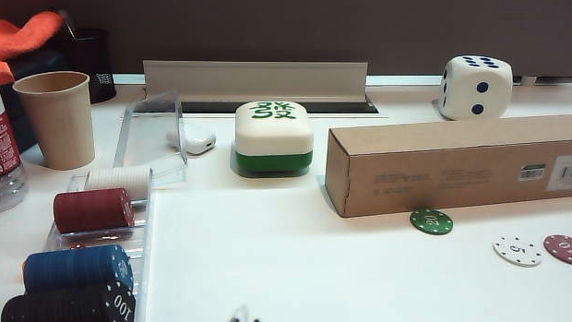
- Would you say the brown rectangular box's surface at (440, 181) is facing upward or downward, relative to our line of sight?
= down
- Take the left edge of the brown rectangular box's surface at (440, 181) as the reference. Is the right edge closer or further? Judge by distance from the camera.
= further
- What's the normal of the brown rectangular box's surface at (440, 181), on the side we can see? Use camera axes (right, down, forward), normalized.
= x=0.19, y=0.43, z=-0.88
